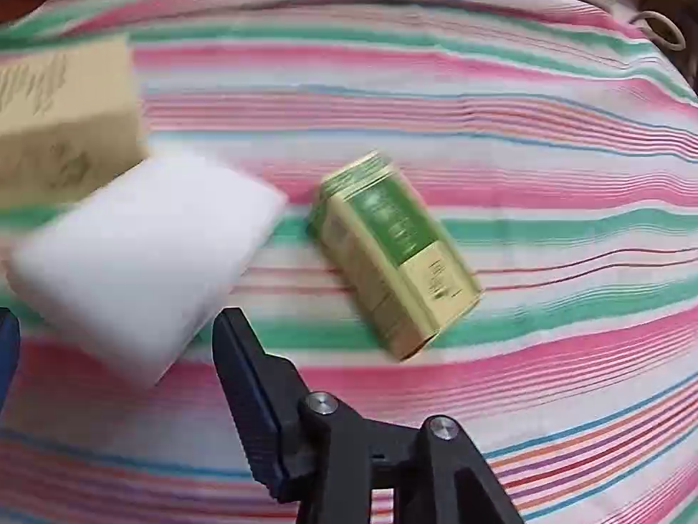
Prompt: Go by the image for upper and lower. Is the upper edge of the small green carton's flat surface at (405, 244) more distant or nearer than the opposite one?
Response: More distant

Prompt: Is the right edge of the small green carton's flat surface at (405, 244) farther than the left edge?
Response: Yes

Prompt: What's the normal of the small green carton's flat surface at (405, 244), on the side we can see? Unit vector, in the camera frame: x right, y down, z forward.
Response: (0.20, -0.41, -0.89)

